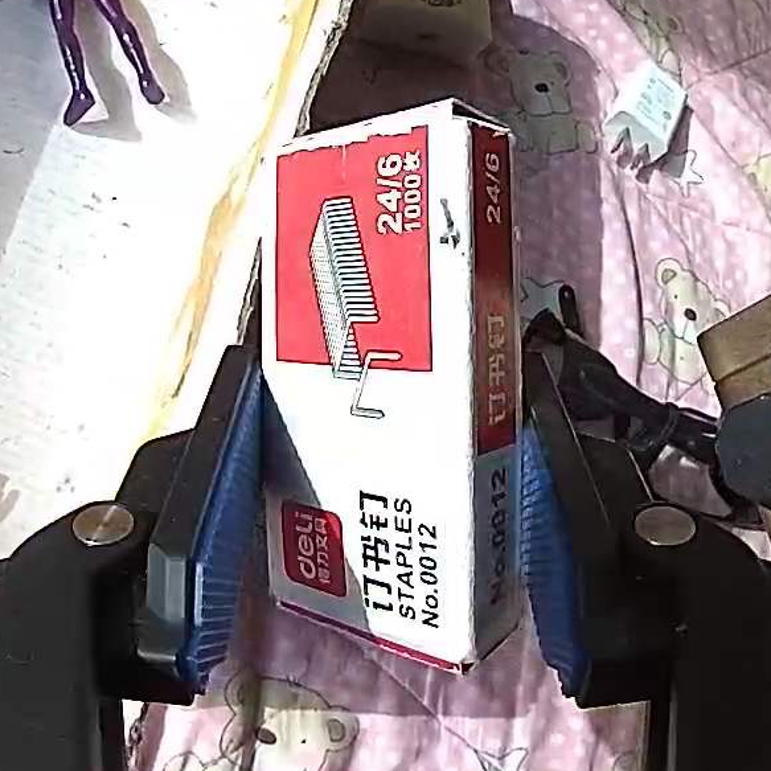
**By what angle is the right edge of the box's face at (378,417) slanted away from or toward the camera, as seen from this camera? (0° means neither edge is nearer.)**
toward the camera by 39 degrees

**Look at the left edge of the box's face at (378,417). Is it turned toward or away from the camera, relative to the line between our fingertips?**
away from the camera

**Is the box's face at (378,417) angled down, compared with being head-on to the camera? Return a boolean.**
true

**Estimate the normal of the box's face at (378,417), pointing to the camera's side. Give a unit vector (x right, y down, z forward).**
[-0.62, 0.15, -0.77]

